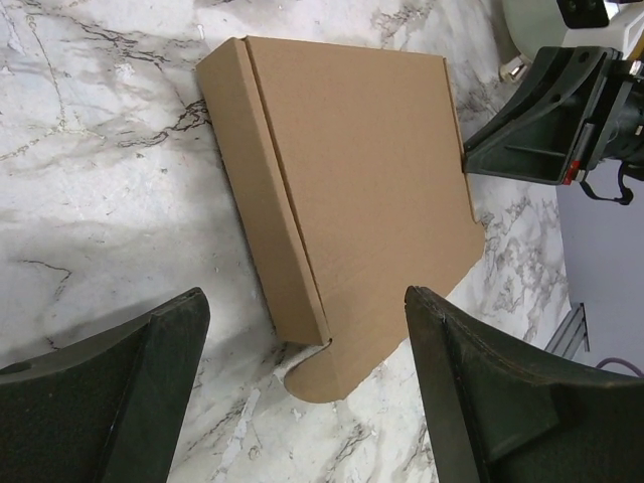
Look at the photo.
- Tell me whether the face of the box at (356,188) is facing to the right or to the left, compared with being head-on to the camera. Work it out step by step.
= Normal (right, down, forward): (0.75, -0.06, -0.66)
Result: To the right.
